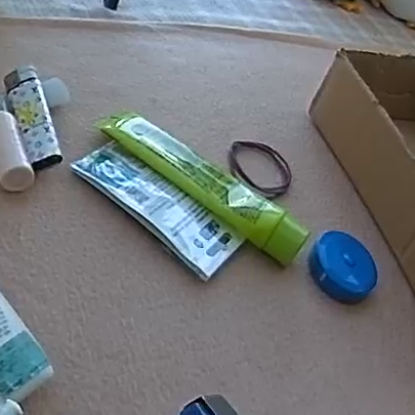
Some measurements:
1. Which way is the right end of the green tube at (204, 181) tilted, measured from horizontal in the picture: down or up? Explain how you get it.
Ends: right (298, 252); left (106, 113)
Result: Down
